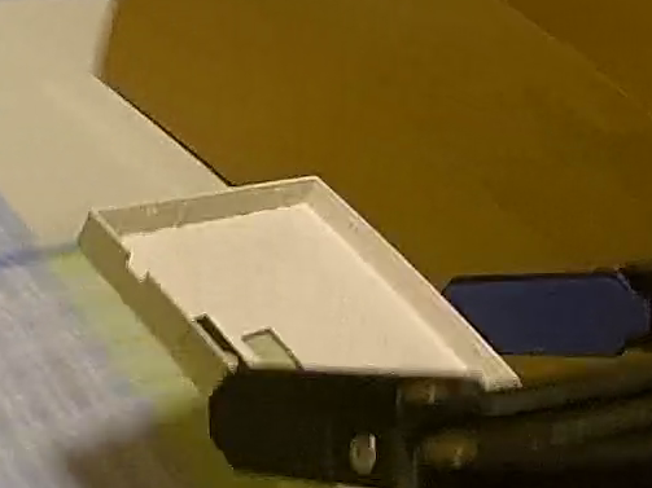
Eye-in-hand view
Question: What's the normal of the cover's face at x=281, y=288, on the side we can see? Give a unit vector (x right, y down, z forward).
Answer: (0.51, -0.73, -0.45)

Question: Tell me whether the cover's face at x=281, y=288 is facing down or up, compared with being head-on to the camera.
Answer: up

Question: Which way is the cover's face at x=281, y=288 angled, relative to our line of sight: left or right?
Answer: right

